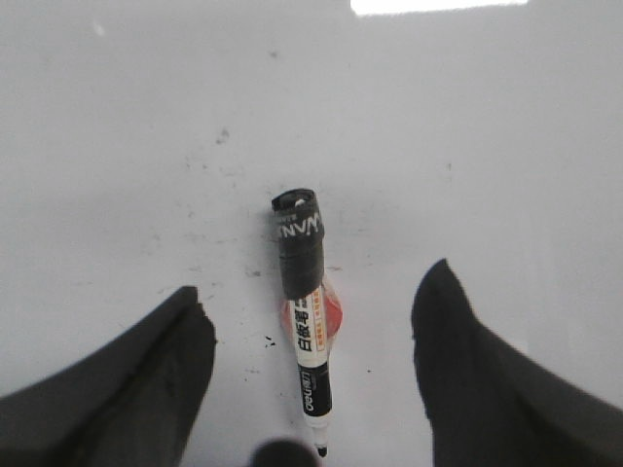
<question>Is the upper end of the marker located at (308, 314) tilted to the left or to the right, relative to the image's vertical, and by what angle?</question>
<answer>6° left</answer>
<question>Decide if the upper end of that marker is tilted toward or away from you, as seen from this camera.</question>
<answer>toward</answer>
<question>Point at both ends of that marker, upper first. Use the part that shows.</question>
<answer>(294, 189) and (323, 456)</answer>
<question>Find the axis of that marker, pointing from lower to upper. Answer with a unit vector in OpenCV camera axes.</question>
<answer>[-0.09, -0.91, -0.41]</answer>
